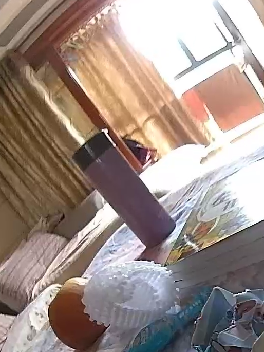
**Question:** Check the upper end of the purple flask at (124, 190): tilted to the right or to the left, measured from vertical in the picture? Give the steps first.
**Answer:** Ends: upper (87, 140); lower (163, 239)
Result: Left.

